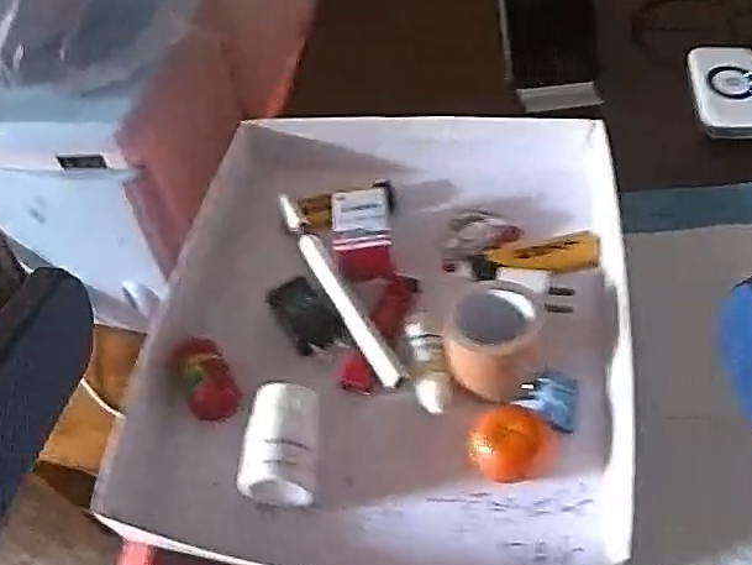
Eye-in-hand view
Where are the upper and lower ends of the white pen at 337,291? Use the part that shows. 279,195 and 397,385
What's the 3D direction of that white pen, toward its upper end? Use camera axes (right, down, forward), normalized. (-0.44, -0.66, 0.61)
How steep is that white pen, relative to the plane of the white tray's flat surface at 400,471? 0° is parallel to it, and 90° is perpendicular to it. 0 degrees
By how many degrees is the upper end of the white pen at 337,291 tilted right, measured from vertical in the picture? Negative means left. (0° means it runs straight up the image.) -32
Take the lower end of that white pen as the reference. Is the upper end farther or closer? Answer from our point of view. Farther
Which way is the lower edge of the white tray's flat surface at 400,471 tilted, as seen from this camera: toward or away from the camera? Toward
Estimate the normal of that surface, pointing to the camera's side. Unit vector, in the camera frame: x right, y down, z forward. (-0.13, -0.62, -0.78)
